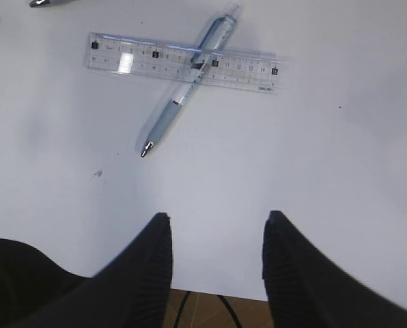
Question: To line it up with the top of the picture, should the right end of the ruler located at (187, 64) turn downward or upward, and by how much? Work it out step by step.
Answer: Ends: right (281, 77); left (86, 50)
Result: turn it upward by 8°

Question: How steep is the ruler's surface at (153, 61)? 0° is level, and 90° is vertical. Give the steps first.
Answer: Normal (right, down, forward): x=-0.01, y=0.20, z=-0.98
Up: x=0.06, y=0.20, z=-0.98
Result: 4°

